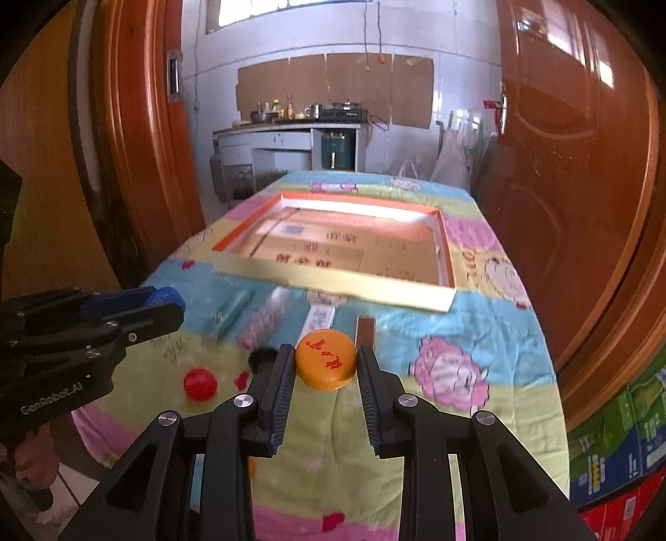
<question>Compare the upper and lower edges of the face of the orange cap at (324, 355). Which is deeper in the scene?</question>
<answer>upper</answer>
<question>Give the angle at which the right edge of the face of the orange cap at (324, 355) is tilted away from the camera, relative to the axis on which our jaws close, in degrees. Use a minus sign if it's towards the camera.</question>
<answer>0</answer>
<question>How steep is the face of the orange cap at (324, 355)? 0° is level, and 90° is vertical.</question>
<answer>5 degrees</answer>
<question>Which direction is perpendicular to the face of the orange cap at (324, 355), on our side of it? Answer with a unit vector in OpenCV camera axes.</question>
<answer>x=0.01, y=-0.76, z=-0.65</answer>
